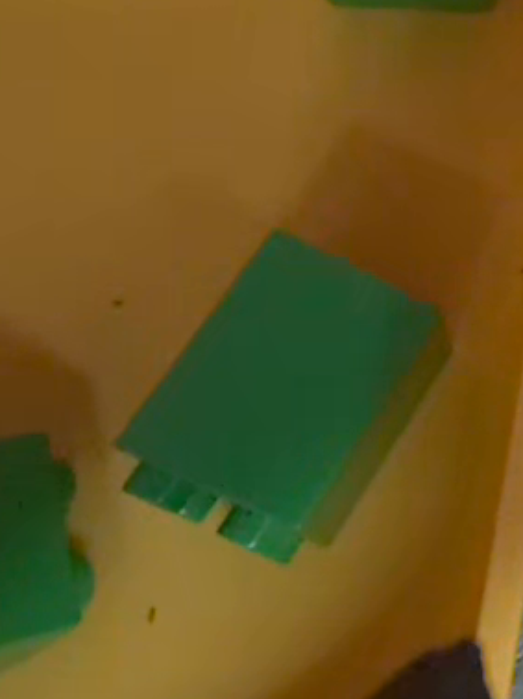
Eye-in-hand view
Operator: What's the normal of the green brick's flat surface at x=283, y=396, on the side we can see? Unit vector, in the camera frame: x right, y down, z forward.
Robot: (-0.20, -0.21, -0.96)
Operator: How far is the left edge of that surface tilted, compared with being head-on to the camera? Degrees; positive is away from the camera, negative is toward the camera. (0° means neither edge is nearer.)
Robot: 11
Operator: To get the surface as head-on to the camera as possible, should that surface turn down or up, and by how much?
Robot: turn it down by 11 deg
